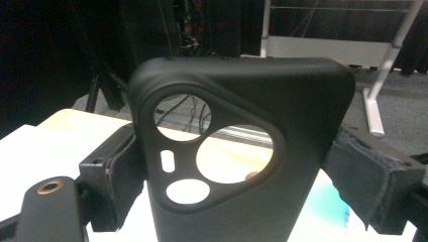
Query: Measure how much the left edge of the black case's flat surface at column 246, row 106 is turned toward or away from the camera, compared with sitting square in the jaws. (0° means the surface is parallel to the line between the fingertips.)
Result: toward by 5 degrees
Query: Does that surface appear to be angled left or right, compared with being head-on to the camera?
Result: right
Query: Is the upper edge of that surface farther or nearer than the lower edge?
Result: nearer
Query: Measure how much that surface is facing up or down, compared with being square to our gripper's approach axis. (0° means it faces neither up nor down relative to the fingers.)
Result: down by 9 degrees
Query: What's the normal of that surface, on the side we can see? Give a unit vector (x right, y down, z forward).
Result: x=0.09, y=0.46, z=-0.89
